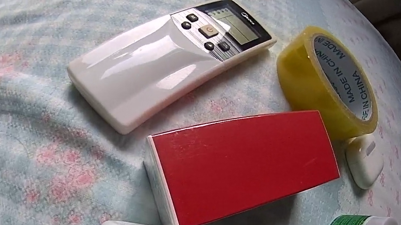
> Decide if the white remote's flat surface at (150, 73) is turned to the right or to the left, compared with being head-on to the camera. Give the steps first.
Normal (right, down, forward): x=0.35, y=-0.35, z=-0.87
Result: right
